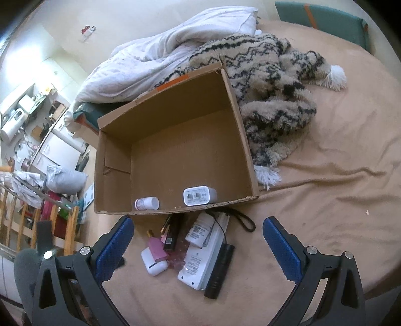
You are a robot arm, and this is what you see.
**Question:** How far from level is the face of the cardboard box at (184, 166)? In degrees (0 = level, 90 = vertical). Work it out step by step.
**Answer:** Normal (right, down, forward): x=-0.40, y=-0.26, z=-0.88
Up: x=-0.42, y=-0.51, z=-0.75
Result: 16 deg

